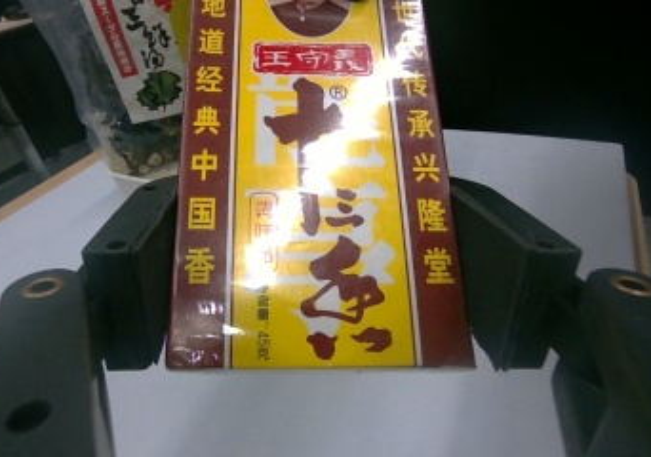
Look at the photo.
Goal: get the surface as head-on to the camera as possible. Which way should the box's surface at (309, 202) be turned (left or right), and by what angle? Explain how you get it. Normal (right, down, forward): x=0.13, y=-0.32, z=-0.94
Result: Turn it 5° left.
